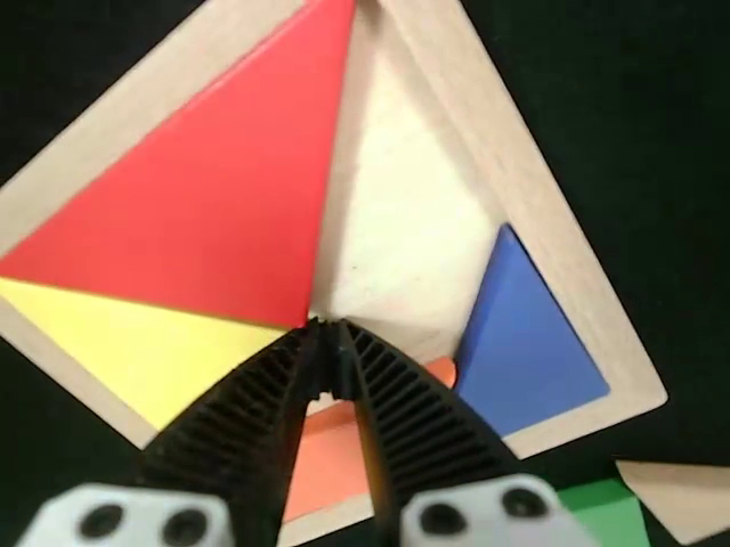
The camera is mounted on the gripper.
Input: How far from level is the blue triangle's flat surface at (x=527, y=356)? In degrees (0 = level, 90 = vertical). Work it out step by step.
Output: Normal (right, down, forward): (-0.07, 0.50, -0.86)
Up: (-0.07, 0.49, -0.87)
Result: 1 degree
